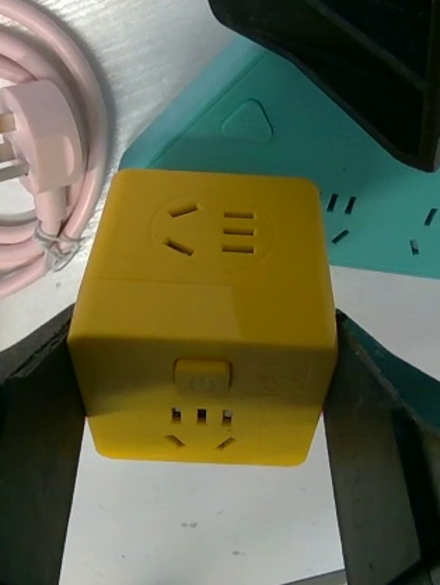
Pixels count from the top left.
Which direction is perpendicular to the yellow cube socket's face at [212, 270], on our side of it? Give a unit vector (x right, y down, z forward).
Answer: [0.04, -0.64, -0.76]
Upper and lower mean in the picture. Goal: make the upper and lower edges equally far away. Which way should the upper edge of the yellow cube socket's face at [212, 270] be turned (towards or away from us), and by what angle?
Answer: turn it 42 degrees towards us
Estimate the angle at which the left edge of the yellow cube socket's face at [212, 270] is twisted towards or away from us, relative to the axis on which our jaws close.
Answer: 3 degrees towards
